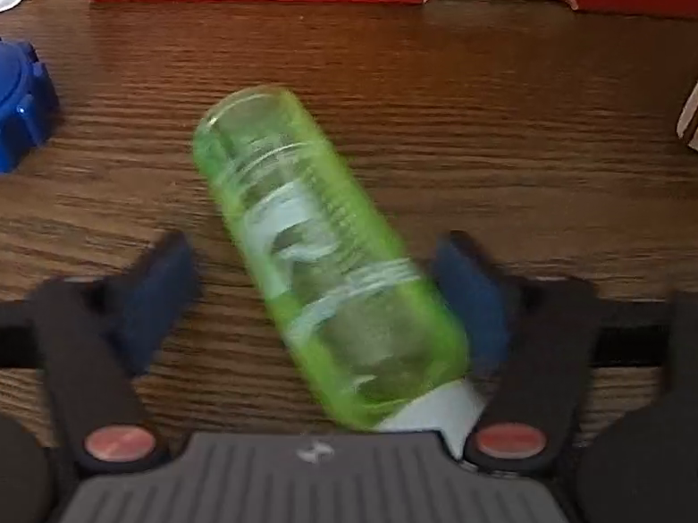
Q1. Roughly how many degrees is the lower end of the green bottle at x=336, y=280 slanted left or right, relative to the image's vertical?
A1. 31° right.

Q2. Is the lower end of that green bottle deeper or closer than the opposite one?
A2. Closer.

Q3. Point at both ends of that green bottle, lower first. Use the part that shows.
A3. x=448, y=459 and x=229, y=96

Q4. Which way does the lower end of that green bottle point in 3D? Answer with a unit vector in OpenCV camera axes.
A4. (0.47, 0.77, -0.42)

